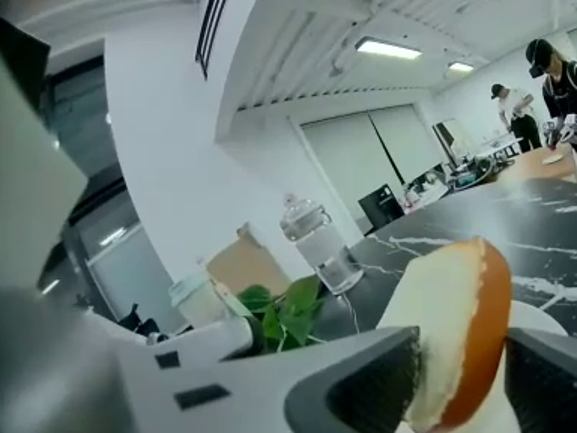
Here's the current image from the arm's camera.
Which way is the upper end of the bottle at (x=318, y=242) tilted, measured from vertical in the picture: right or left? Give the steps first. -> Ends: upper (x=288, y=194); lower (x=349, y=288)
Result: left
